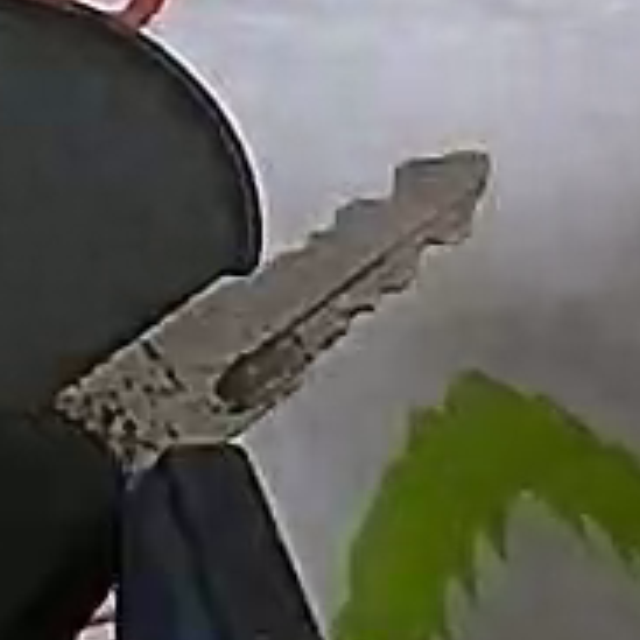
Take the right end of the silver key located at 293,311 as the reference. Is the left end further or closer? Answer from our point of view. Closer
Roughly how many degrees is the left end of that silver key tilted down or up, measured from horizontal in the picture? Down by 38°
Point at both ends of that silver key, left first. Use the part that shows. 98,462 and 485,157
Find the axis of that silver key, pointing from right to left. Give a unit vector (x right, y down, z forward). [-0.54, 0.43, -0.72]
